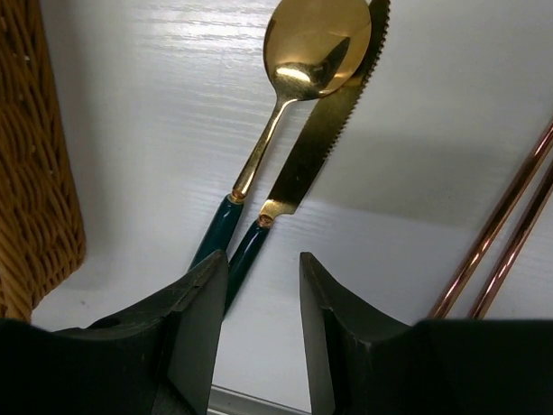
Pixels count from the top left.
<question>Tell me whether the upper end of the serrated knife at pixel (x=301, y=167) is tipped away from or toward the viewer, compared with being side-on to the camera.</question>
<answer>Toward the viewer.</answer>
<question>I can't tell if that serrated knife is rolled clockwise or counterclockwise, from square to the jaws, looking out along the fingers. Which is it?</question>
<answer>Clockwise.</answer>
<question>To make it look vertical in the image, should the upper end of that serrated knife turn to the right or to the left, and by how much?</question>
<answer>Turn it to the left by 33°.</answer>
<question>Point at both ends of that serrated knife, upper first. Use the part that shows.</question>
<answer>(x=402, y=8) and (x=212, y=306)</answer>
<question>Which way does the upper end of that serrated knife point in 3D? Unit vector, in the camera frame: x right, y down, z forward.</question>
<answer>[0.48, -0.76, -0.44]</answer>
